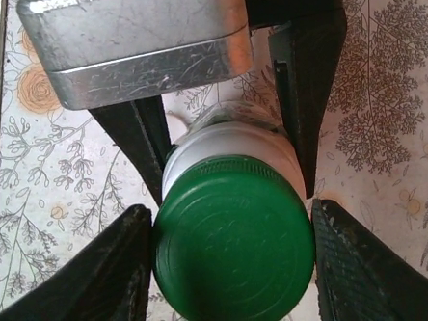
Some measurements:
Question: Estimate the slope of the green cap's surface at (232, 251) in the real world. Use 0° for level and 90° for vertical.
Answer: 7°

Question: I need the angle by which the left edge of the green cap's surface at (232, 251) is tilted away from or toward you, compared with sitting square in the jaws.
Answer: 0°

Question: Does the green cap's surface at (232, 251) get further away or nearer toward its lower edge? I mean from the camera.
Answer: further away

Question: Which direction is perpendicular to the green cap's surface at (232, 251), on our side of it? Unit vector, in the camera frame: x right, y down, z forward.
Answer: x=-0.04, y=0.22, z=-0.97

